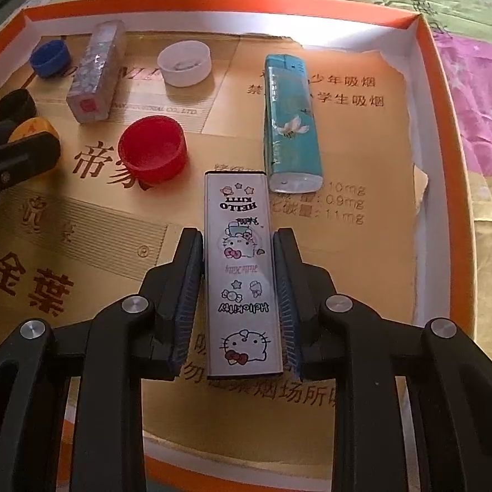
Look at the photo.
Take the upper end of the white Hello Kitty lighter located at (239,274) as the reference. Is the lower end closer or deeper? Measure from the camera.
closer
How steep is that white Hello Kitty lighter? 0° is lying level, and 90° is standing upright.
4°
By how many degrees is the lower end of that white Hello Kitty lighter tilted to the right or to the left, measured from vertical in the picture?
2° right
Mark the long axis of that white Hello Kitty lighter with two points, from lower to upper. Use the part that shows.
(243,378) and (235,169)
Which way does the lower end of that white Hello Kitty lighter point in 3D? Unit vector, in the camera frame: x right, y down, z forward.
x=0.04, y=0.96, z=-0.29
